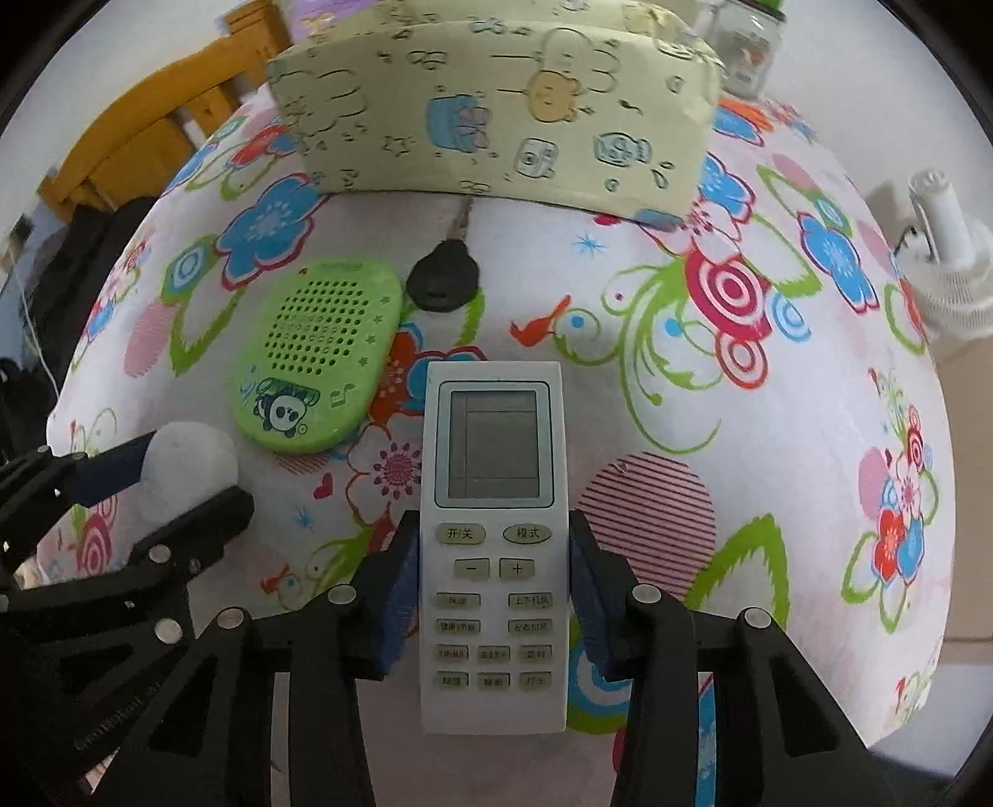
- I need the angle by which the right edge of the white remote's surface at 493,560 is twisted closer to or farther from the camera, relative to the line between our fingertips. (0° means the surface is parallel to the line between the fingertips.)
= 0°
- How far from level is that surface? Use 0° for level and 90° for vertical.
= 3°
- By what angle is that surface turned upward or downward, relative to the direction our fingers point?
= Up by 32°
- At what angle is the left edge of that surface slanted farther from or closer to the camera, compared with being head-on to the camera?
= 0°
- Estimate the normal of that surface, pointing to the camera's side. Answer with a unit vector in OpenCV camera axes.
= (0.01, -0.35, -0.94)
